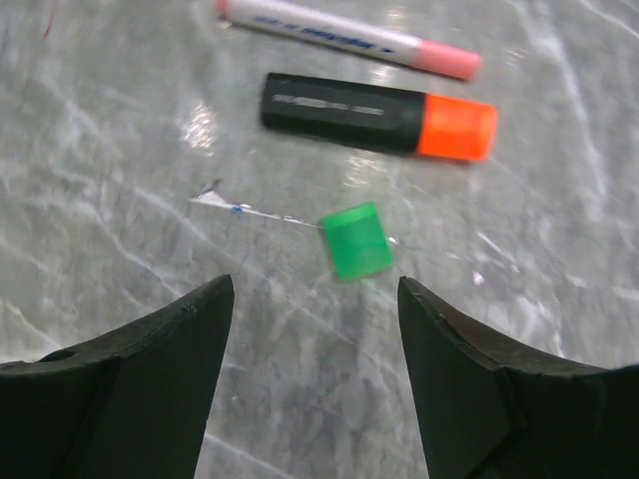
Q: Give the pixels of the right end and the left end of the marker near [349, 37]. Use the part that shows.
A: [479, 66] and [215, 9]
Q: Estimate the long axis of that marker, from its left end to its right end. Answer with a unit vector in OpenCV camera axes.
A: [0.98, 0.18, 0.06]
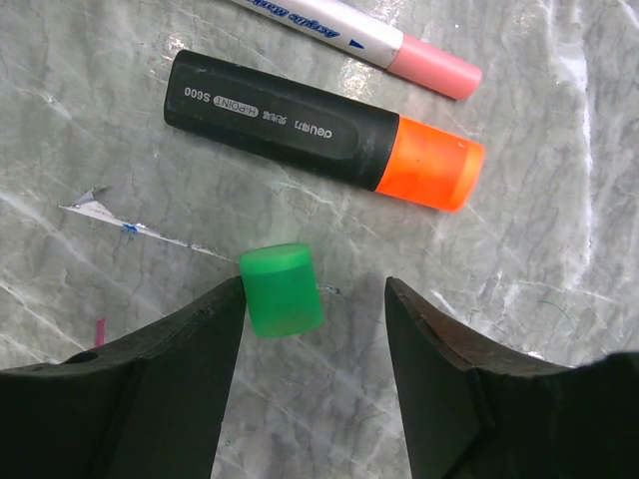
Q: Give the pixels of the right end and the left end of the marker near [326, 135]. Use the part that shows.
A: [475, 182] and [167, 86]
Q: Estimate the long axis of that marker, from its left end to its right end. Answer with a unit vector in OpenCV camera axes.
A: [0.96, 0.27, 0.12]
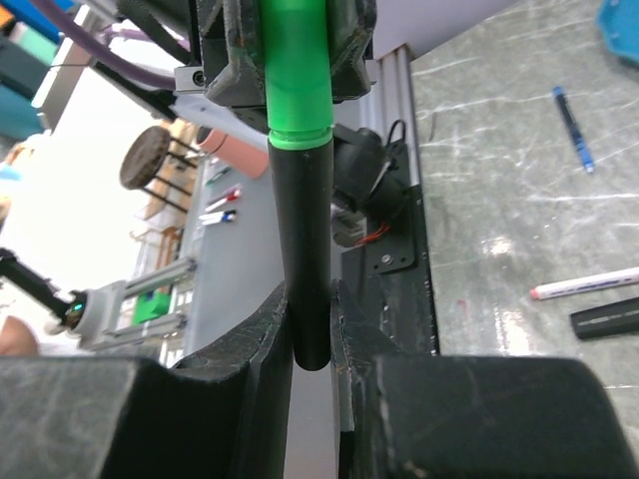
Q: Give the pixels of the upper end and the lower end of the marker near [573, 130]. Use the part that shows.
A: [555, 87] and [592, 172]
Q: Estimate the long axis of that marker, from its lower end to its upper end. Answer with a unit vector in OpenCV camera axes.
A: [0.01, -0.86, 0.50]
